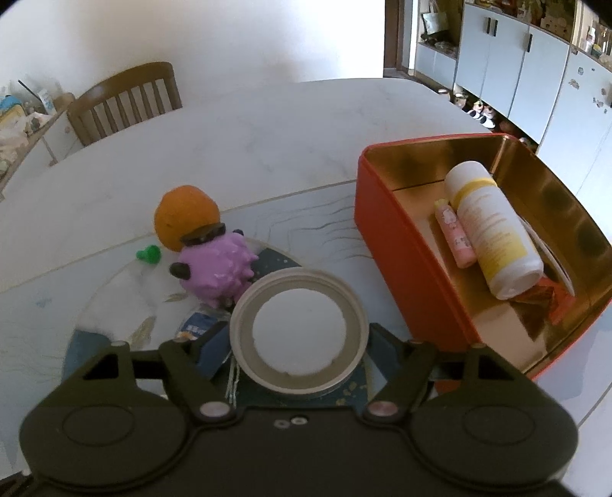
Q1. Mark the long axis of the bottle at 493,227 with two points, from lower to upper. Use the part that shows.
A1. 524,291 and 455,166

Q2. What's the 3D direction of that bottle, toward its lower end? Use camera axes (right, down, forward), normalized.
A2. (0.08, 0.79, -0.61)

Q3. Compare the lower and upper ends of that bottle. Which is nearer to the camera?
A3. lower

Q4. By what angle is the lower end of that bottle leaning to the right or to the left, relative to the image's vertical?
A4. right by 29°

